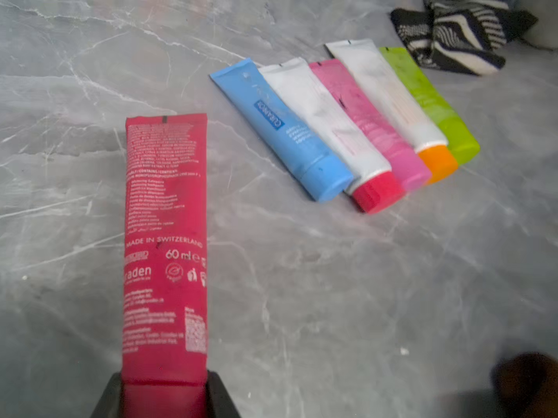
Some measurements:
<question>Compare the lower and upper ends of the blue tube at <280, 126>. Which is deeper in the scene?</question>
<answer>Upper.</answer>
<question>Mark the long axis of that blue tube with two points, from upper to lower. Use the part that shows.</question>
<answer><220, 60> and <339, 193></answer>
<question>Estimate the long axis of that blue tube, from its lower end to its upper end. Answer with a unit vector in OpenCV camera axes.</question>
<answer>x=-0.58, y=-0.77, z=0.26</answer>
